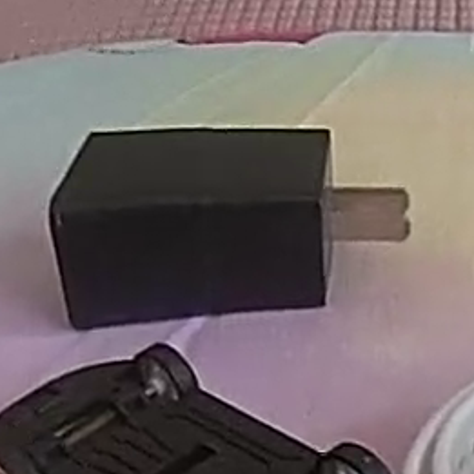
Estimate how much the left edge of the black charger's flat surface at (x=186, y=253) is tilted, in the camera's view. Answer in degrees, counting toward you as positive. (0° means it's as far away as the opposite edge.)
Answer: -5
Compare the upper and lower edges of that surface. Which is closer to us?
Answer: upper
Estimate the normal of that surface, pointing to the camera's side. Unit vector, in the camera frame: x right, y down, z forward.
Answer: x=-0.05, y=0.38, z=-0.92
